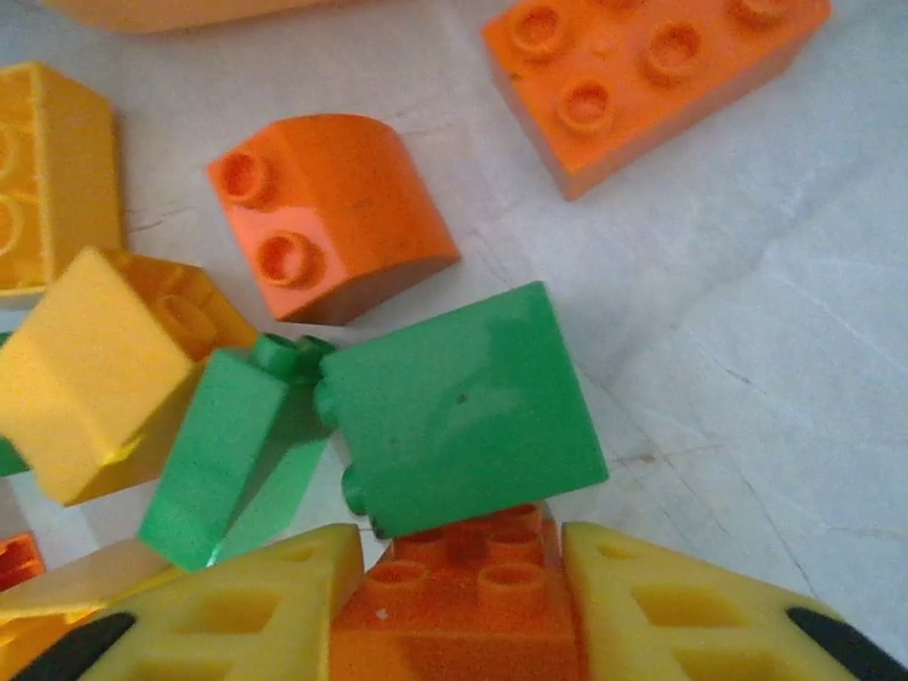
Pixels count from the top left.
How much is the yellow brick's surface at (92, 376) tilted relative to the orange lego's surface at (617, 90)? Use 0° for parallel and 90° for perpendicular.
3 deg
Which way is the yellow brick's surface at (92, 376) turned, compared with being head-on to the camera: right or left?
Left
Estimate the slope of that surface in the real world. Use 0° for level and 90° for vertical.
1 deg
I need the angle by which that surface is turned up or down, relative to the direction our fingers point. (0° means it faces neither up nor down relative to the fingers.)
Up by 26 deg
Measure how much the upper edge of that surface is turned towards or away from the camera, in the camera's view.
Towards by 4 deg
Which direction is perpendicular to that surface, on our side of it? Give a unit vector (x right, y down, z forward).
(-0.20, -0.01, -0.98)
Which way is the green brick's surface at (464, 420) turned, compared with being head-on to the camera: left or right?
Left
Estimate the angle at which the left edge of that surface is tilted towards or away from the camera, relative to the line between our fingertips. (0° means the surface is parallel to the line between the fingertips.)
Away by 11 deg
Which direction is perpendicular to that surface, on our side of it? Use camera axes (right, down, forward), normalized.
(-0.20, -0.01, -0.98)
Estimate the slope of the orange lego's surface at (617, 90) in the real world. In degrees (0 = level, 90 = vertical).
3 deg
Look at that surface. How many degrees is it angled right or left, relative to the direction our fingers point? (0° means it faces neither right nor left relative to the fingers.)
Left by 11 deg
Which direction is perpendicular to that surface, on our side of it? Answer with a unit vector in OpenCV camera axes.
(-0.18, 0.04, -0.98)
